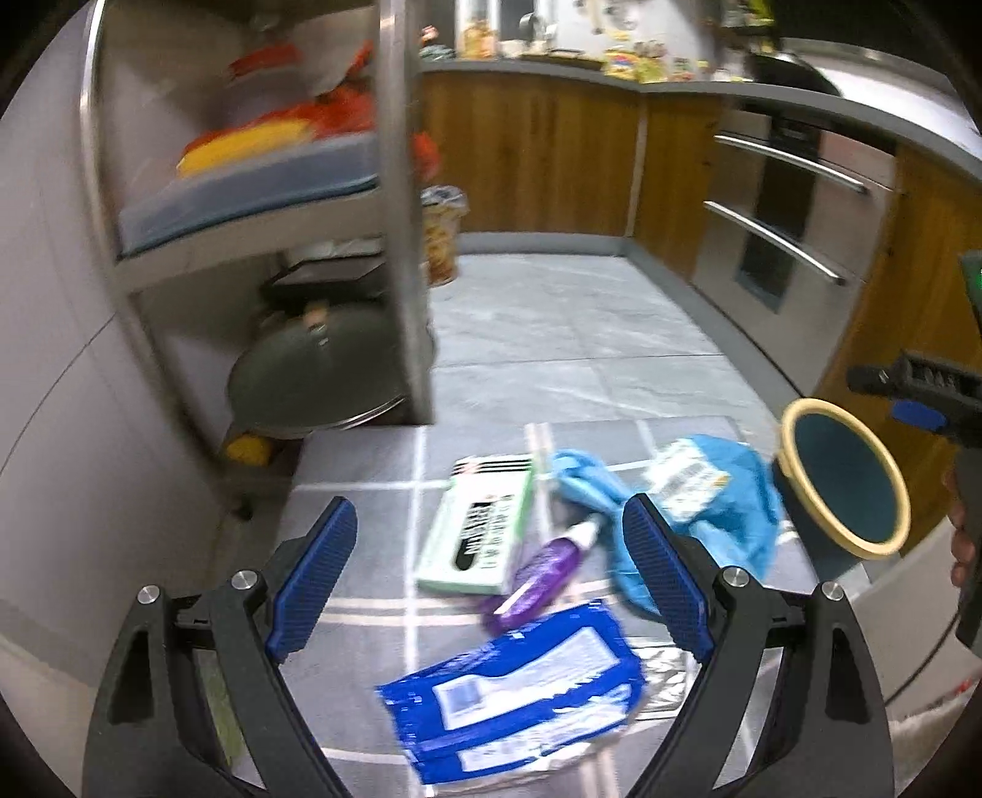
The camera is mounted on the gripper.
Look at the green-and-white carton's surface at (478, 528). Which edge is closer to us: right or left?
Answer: the right edge
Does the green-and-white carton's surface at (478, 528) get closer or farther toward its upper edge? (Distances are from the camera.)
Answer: farther
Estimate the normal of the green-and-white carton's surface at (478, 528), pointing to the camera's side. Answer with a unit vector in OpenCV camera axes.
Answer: (-0.31, -0.79, -0.54)
